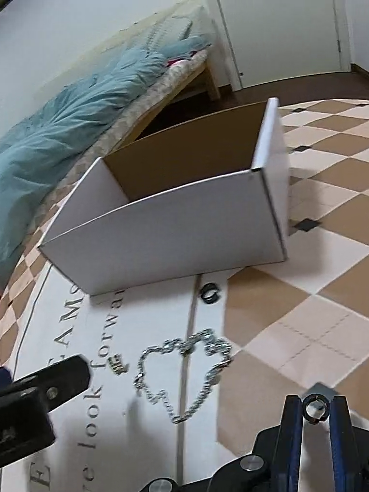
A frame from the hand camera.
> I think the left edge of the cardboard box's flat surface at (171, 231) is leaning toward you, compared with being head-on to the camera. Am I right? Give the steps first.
Normal (right, down, forward): x=-0.19, y=0.74, z=-0.65
Result: Nope.
